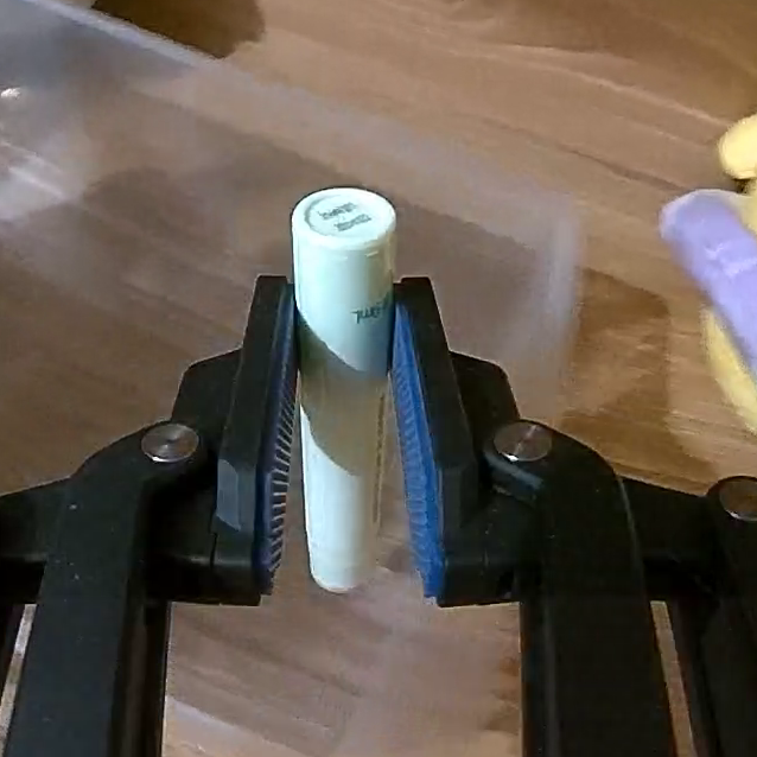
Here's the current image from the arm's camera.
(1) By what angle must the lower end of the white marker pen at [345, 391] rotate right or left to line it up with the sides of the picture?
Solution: 0 degrees
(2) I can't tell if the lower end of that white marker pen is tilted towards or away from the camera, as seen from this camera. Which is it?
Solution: away from the camera
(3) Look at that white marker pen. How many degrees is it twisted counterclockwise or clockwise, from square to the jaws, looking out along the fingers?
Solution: counterclockwise by 1 degree
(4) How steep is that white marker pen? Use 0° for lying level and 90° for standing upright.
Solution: 68 degrees
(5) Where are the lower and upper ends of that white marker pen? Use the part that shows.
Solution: [344, 591] and [345, 189]
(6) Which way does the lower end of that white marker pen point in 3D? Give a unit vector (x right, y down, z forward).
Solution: (-0.02, 0.74, 0.67)
